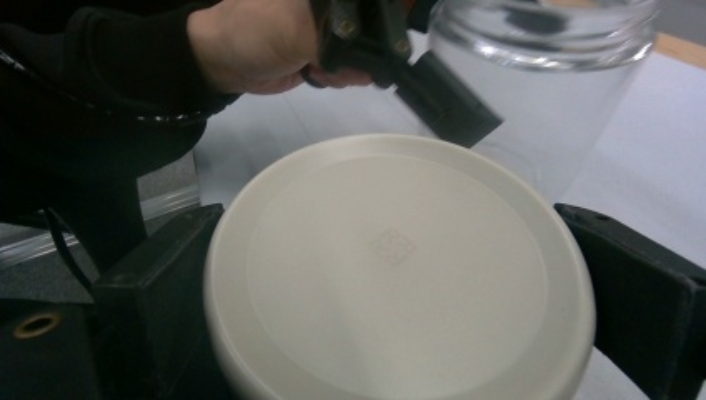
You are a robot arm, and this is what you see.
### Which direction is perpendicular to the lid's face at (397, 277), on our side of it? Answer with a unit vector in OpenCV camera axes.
[0.00, -0.63, -0.78]

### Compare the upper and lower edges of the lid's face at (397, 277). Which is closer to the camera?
lower

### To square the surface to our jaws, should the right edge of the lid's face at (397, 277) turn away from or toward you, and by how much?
0 deg

